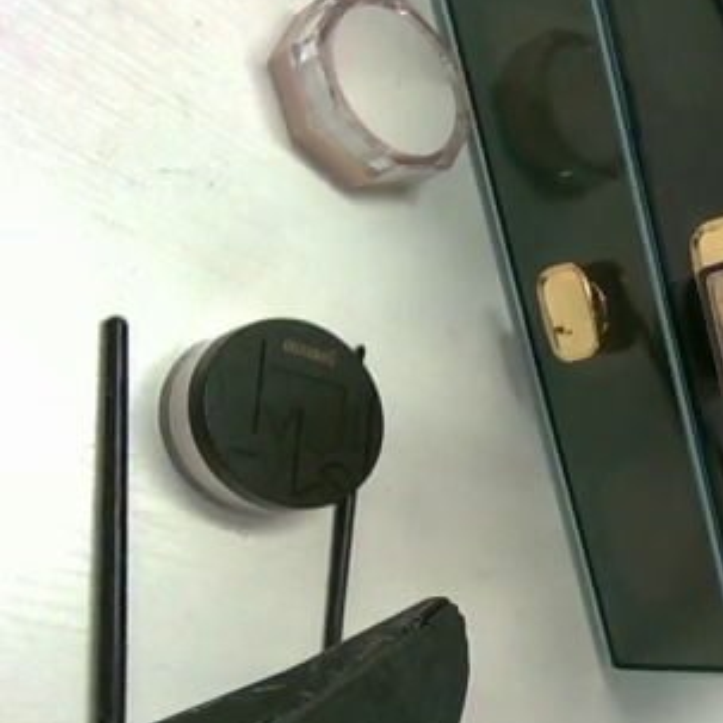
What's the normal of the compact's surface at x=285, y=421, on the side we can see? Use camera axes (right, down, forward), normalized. [0.52, -0.19, -0.83]
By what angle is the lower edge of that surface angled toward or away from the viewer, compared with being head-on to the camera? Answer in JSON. {"direction": "toward", "degrees": 9}
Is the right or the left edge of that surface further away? Right
